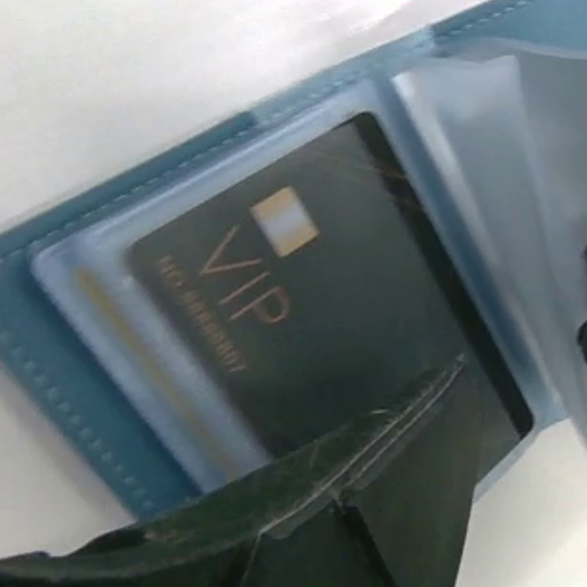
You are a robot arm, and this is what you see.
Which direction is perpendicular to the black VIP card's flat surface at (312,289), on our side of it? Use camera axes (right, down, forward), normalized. (0.31, 0.12, -0.94)
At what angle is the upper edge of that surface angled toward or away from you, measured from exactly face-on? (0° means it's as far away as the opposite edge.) 7 degrees toward
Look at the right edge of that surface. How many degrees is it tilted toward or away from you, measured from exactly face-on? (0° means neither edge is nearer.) 20 degrees away
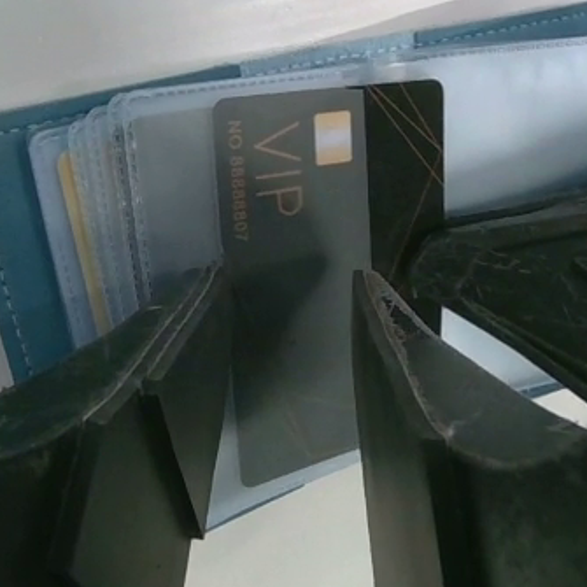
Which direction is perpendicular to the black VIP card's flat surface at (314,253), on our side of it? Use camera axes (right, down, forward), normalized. (0.37, 0.33, -0.87)
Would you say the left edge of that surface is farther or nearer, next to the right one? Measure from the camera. Nearer
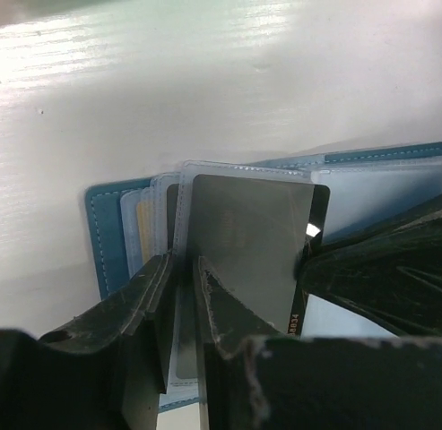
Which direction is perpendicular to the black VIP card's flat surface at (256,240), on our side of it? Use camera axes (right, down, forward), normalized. (0.28, 0.24, -0.93)
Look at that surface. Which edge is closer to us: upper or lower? Upper
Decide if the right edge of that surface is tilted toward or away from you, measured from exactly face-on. Away
